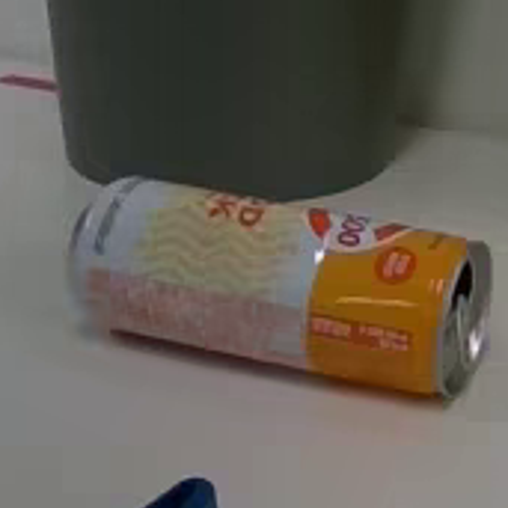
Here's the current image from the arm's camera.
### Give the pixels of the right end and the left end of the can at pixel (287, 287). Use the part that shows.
(489, 324) and (69, 247)

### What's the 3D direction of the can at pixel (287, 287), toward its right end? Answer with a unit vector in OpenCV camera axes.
x=0.88, y=0.17, z=-0.43

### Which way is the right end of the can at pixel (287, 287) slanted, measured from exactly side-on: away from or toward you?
toward

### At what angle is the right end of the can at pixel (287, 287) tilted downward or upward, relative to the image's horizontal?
10 degrees down

